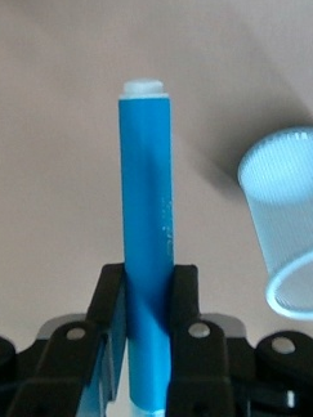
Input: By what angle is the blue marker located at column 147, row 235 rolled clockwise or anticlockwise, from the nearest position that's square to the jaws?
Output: 0°
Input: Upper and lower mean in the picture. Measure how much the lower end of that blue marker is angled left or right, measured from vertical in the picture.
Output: right by 1°
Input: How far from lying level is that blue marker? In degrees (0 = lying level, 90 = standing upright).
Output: 35°
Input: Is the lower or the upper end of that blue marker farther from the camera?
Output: the lower end
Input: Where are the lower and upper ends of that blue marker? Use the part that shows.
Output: column 150, row 415 and column 144, row 80
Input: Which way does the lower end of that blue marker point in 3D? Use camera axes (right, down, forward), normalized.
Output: (0.02, 0.96, 0.28)
